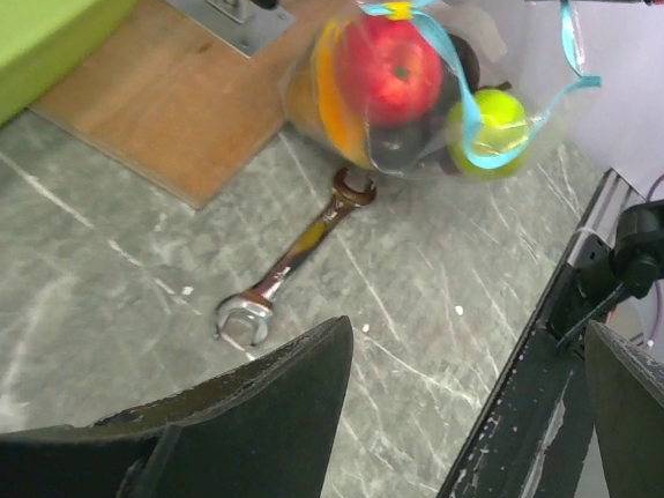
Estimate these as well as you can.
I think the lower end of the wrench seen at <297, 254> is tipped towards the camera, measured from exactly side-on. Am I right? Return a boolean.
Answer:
true
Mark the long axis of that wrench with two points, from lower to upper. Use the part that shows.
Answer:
<222, 341> and <367, 173>
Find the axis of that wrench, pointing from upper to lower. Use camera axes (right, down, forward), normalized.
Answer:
(-0.50, 0.64, -0.59)
